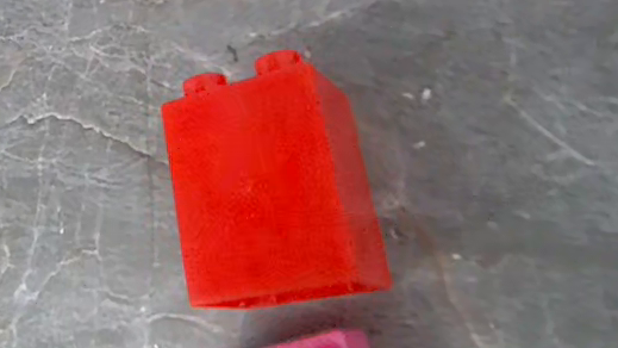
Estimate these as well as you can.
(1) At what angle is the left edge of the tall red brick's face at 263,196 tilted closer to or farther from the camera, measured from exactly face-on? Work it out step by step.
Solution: Normal (right, down, forward): x=-0.27, y=-0.13, z=-0.95
Result: 19 deg farther from the camera
